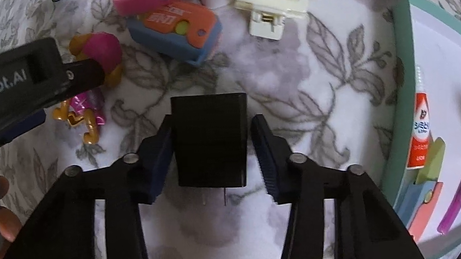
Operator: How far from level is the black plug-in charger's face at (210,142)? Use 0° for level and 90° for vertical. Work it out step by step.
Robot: Normal (right, down, forward): x=-0.03, y=0.28, z=-0.96
Up: x=-0.09, y=-0.02, z=-1.00
Result: 18 degrees
